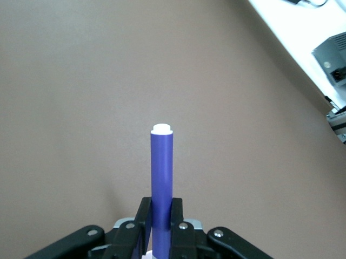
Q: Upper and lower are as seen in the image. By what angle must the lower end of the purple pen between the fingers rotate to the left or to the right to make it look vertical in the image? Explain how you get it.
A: Ends: lower (161, 258); upper (161, 123)
Result: 0 degrees
